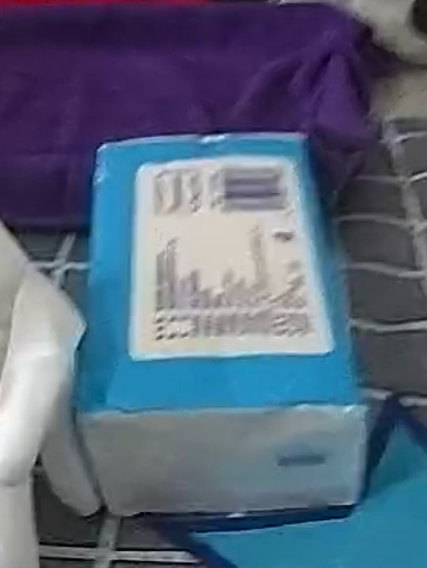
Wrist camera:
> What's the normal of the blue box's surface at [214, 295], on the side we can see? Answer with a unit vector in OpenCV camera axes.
(-0.02, -0.76, -0.65)
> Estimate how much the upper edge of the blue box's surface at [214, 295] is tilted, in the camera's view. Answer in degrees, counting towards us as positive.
-48
